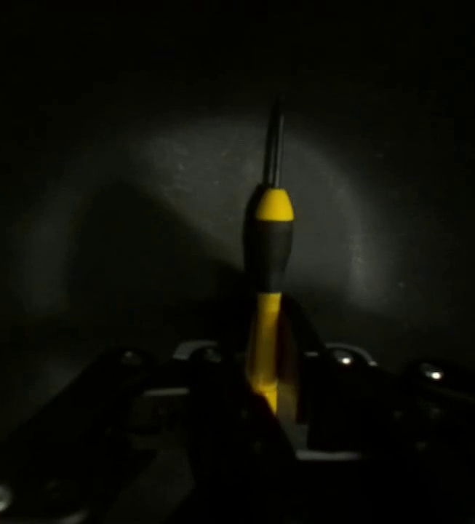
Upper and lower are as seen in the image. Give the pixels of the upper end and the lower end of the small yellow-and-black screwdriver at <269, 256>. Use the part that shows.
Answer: <277, 101> and <261, 410>
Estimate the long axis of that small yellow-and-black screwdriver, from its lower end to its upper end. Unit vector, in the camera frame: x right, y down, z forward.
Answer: (0.05, -1.00, 0.00)
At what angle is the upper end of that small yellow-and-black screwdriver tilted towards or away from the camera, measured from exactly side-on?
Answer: 1° away
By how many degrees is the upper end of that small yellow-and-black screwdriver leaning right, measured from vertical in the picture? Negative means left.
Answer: 3
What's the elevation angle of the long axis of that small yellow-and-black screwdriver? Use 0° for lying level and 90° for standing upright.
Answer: 10°
